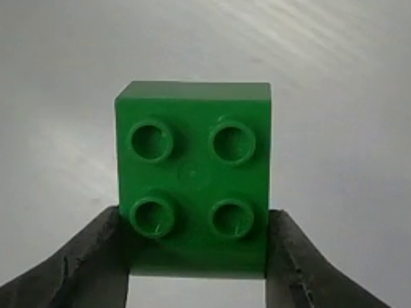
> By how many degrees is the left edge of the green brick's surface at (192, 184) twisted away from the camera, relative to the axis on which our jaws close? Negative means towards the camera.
4
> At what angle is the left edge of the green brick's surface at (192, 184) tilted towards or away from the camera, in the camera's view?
8° away from the camera.
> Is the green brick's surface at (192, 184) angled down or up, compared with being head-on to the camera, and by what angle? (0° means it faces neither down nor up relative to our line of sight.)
18° down.
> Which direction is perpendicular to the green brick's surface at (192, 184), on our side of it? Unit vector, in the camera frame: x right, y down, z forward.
(-0.11, 0.26, -0.96)
